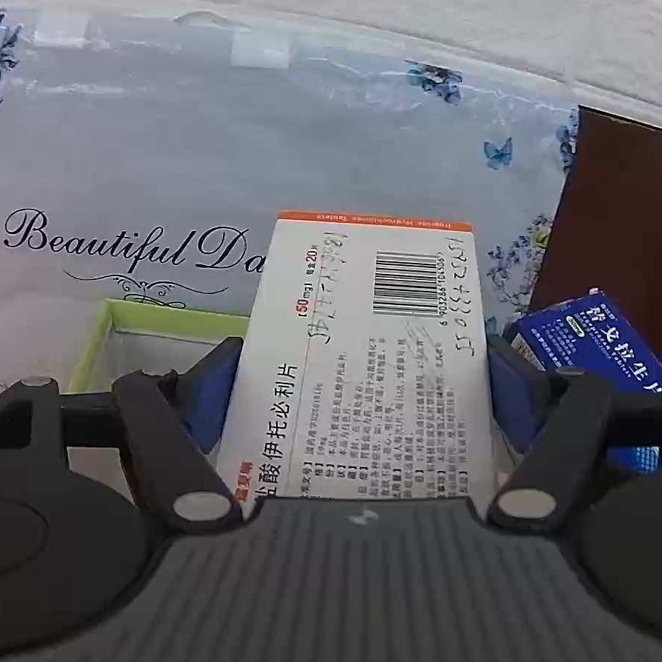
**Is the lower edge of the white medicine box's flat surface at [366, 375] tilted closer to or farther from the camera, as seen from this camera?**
Closer

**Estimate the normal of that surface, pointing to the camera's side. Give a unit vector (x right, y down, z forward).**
[-0.02, -0.60, -0.80]

